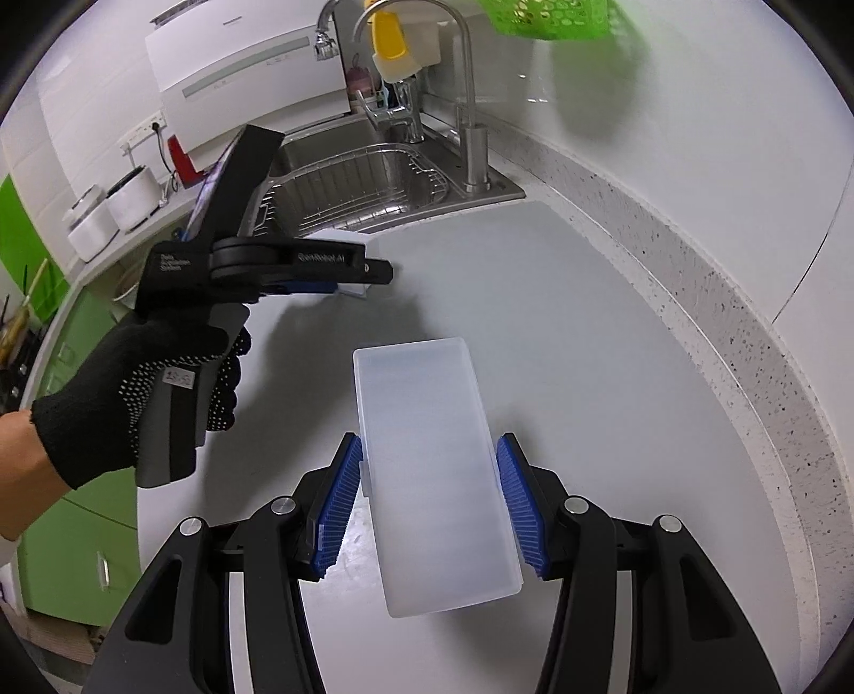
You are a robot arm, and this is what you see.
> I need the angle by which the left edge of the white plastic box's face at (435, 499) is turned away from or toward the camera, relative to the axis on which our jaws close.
1 degree away from the camera
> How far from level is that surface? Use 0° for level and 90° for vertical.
5 degrees
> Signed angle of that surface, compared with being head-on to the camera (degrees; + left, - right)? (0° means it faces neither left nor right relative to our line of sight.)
0
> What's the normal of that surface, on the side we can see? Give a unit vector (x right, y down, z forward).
(-0.03, -0.56, -0.83)
